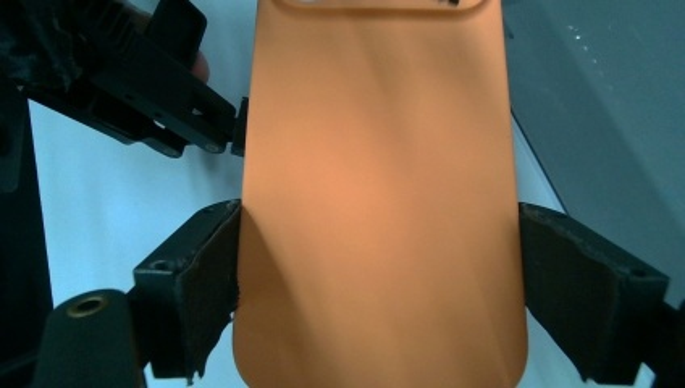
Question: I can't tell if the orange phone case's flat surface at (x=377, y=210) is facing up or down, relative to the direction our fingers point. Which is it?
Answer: Up.

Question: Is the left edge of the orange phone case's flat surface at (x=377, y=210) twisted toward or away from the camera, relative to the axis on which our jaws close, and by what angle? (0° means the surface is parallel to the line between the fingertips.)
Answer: Away by 2°.

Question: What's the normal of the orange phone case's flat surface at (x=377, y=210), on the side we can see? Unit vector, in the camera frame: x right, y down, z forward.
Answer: [-0.02, -0.18, -0.98]

